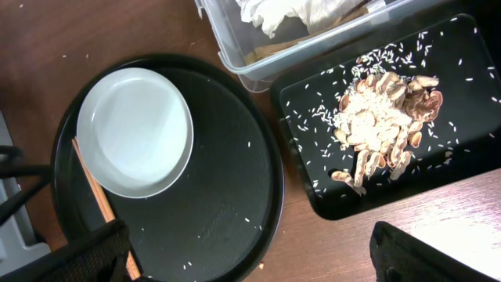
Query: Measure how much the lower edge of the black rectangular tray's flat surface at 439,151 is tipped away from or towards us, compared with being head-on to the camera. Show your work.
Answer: Normal (right, down, forward): [-0.17, 0.02, -0.99]
Result: 3° away
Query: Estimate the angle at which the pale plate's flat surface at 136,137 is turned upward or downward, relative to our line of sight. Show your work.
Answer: Normal (right, down, forward): [-0.18, 0.04, -0.98]
Result: 2° down
